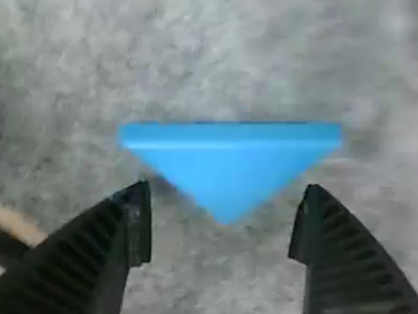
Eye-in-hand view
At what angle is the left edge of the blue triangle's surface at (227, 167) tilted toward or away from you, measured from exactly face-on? 3 degrees toward
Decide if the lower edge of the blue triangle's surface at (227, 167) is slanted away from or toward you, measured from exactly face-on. Away
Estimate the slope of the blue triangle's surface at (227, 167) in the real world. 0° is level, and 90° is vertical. 1 degree
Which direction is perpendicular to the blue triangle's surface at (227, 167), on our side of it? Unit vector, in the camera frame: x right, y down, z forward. (0.01, 0.58, -0.81)
